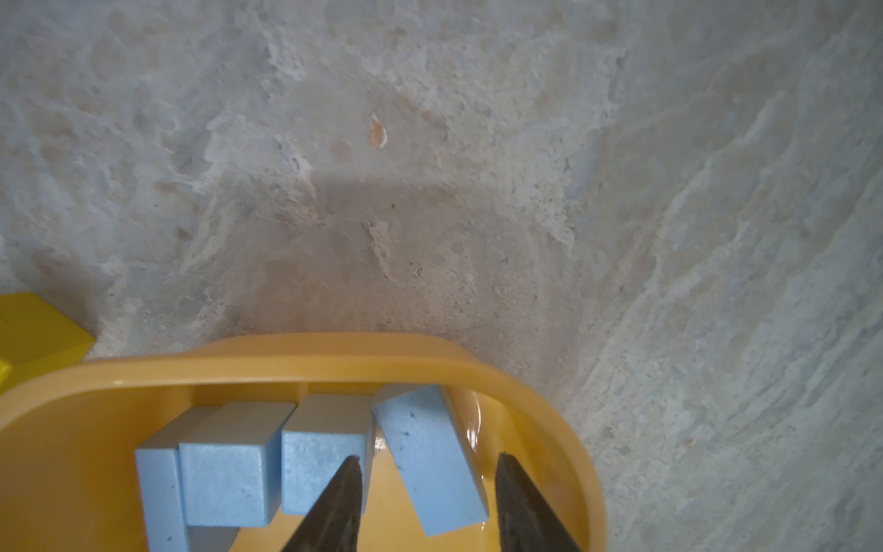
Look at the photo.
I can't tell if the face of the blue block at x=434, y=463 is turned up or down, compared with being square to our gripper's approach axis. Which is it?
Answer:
up
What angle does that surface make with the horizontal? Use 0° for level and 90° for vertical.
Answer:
1°
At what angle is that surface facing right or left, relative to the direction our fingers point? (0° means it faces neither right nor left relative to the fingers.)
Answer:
right by 3°
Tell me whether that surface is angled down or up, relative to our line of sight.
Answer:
down
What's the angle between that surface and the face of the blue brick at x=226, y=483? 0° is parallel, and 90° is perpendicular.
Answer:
1°
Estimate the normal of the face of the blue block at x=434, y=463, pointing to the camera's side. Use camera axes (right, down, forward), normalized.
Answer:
[0.08, 0.10, -0.99]
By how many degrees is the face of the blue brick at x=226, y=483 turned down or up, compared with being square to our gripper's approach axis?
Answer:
up by 18°
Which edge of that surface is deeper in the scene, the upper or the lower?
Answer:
the lower edge
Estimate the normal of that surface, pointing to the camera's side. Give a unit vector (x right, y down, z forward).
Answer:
[0.06, 0.10, -0.99]
